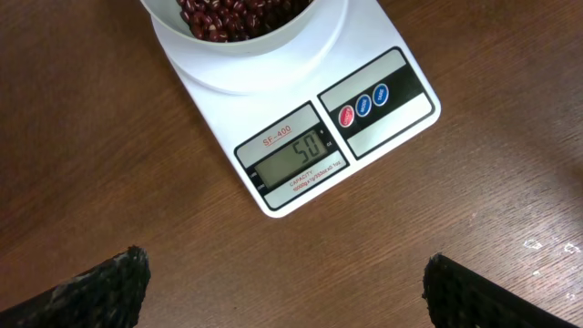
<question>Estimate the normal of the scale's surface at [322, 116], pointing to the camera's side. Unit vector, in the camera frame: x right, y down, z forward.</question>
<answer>(-0.04, 0.04, -1.00)</answer>
